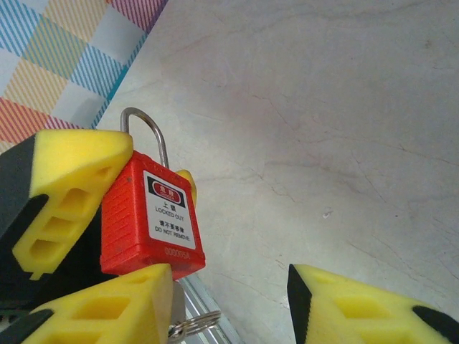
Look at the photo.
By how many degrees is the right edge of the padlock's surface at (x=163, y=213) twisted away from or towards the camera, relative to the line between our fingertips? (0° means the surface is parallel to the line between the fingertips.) 55 deg away from the camera
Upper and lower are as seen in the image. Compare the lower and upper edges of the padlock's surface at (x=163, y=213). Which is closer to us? The lower edge
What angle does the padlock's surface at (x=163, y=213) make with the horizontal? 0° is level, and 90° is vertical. 85 deg
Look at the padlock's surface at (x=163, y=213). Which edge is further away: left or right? The right edge
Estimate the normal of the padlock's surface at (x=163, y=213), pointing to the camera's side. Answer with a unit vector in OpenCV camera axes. (0.81, -0.47, -0.34)
